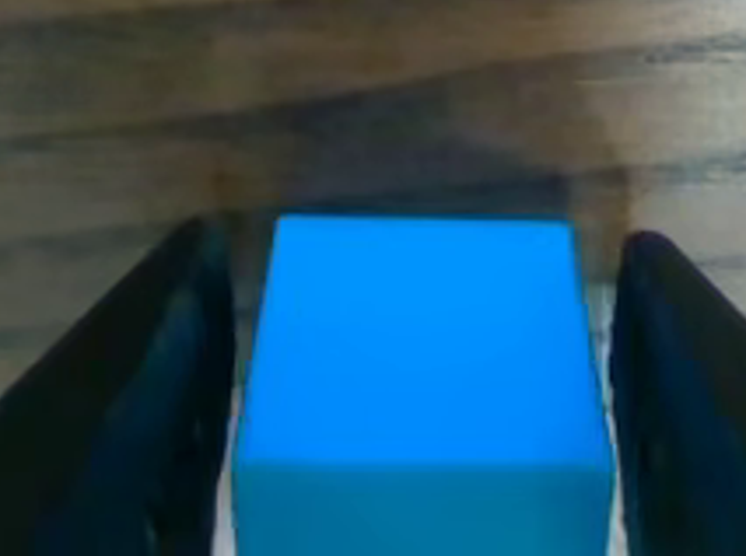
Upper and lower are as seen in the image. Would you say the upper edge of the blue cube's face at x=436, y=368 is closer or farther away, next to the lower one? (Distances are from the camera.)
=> farther away
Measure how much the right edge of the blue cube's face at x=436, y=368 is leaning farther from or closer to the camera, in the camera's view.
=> farther by 3°
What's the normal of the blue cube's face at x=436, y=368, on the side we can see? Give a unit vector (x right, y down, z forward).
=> [0.00, -0.74, -0.68]
